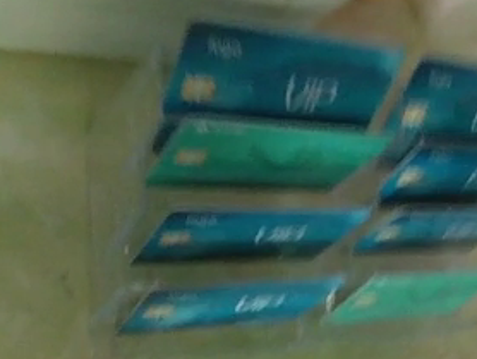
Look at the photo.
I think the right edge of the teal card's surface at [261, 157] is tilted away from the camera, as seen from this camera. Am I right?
yes

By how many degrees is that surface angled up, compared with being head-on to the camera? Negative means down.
-63

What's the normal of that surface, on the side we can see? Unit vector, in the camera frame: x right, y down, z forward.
(0.16, 0.90, -0.42)

